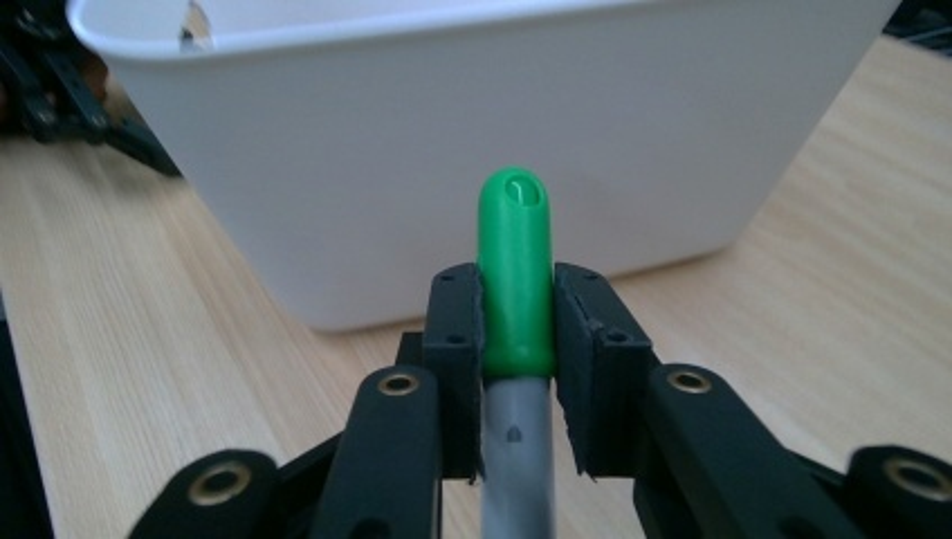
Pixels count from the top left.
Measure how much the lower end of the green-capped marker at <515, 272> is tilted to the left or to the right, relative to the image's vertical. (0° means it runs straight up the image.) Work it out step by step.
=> Ends: lower <517, 376>; upper <513, 169>
Result: right by 1°
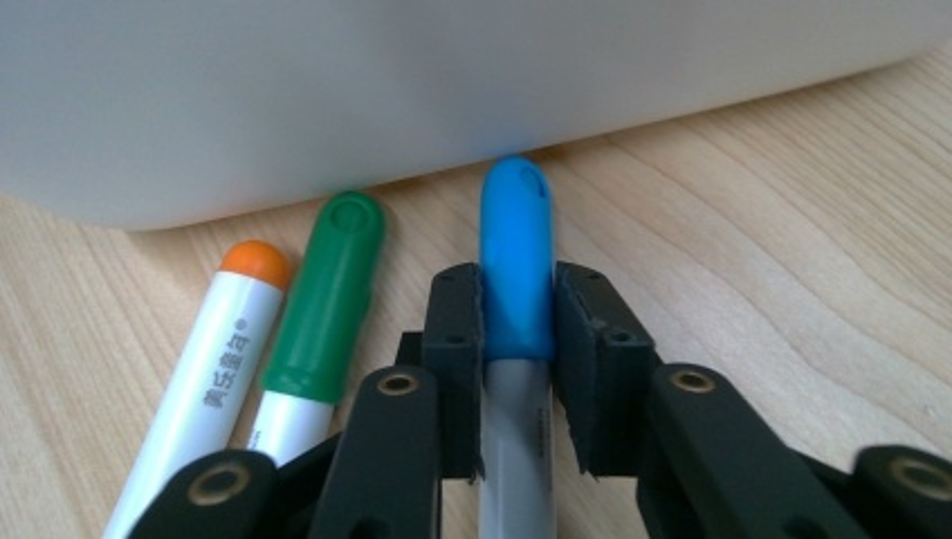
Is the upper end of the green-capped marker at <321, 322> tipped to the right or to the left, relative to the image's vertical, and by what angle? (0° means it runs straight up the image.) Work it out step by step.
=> Ends: upper <358, 192>; lower <281, 464>
Result: right by 16°
